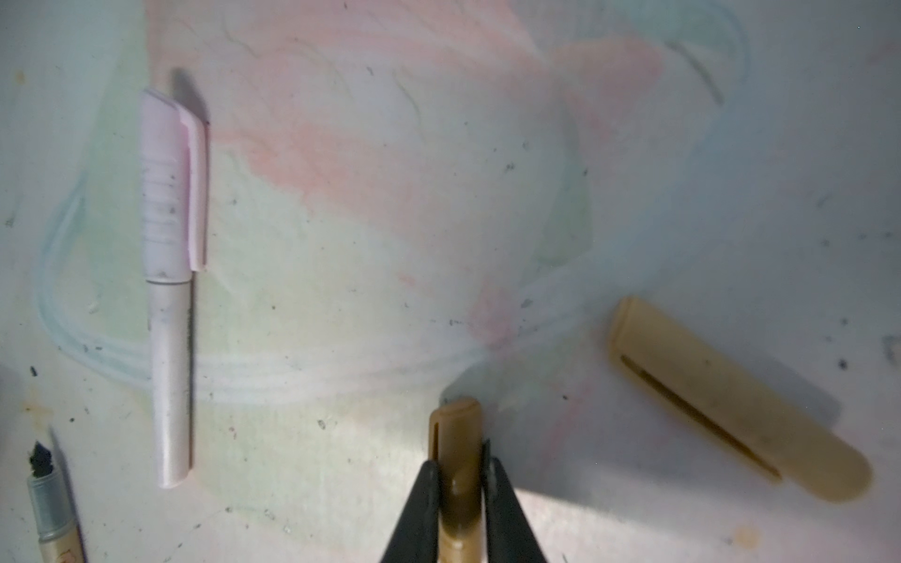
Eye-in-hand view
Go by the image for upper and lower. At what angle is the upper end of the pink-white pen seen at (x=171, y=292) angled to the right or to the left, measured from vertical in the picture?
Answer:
1 degree right
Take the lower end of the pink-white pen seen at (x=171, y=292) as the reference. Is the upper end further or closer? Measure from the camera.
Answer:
Closer
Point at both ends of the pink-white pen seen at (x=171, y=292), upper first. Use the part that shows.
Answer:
(x=175, y=97) and (x=168, y=488)
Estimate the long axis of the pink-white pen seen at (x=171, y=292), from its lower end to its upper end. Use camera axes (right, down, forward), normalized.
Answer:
[0.19, -0.97, -0.16]
